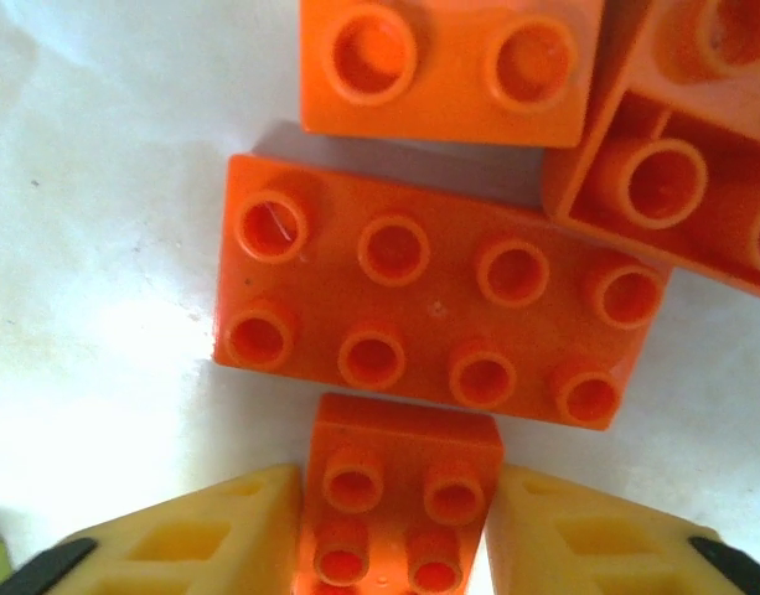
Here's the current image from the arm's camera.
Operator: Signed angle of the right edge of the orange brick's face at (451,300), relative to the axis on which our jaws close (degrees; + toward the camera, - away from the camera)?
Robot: 3
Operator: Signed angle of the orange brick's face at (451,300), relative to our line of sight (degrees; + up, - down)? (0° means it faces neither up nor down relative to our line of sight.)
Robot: -21
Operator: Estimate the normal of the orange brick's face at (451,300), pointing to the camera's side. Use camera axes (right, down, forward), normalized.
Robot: [-0.07, 0.35, -0.93]
